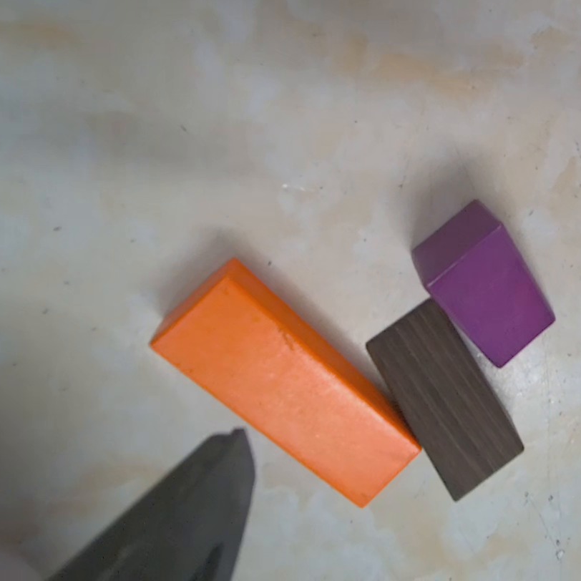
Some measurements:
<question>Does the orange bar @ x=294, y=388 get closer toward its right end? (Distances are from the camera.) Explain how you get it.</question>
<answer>Ends: right x=401, y=483; left x=188, y=294
Axis, left to right (right, down, forward): x=0.69, y=0.66, z=0.30
Result: no</answer>
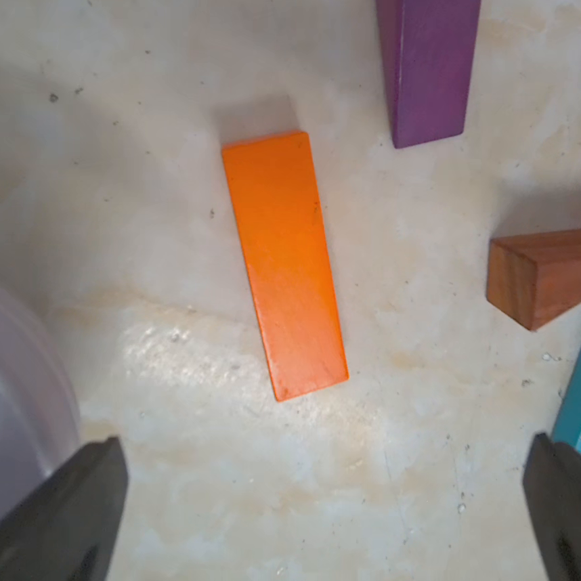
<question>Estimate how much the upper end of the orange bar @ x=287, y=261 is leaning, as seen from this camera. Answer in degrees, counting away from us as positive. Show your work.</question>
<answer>Ends: upper x=266, y=136; lower x=308, y=395
Axis, lower to upper (right, down, forward): x=-0.16, y=-0.90, z=-0.41
Result: -22</answer>
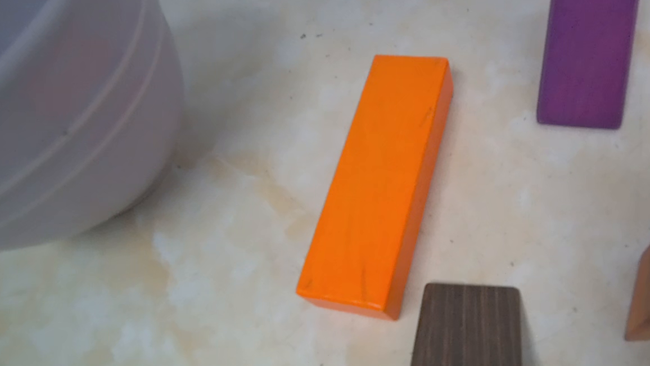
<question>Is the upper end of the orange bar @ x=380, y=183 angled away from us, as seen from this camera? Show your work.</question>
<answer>Ends: upper x=418, y=46; lower x=344, y=312
Axis, lower to upper (right, down, forward): x=0.32, y=-0.87, z=0.39
Result: yes</answer>
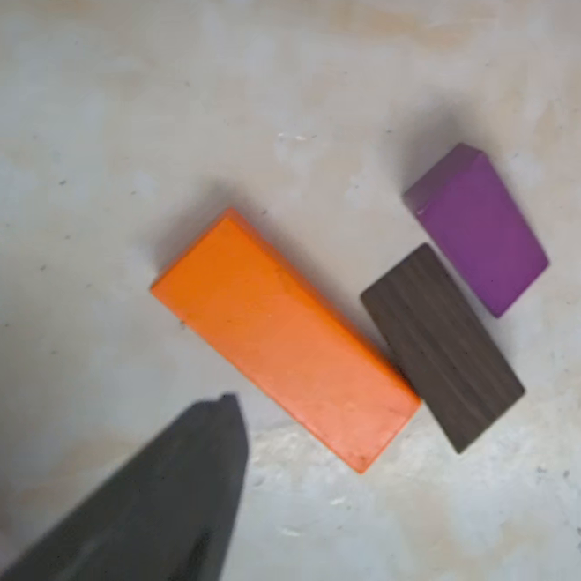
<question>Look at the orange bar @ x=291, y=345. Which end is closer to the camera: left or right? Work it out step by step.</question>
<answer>Ends: right x=395, y=443; left x=188, y=247
Axis, left to right (right, down, forward): x=0.71, y=0.65, z=0.27
Result: the left end</answer>
